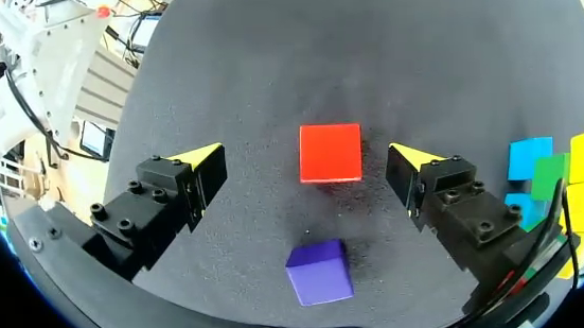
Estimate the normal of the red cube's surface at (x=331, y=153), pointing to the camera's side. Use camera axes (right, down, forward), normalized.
[-0.17, 0.02, -0.98]

